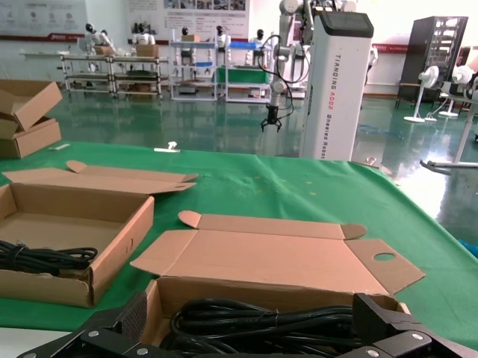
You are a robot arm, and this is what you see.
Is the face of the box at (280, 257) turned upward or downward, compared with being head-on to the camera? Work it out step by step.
Normal (right, down, forward): [0.05, -0.99, -0.15]
Result: up
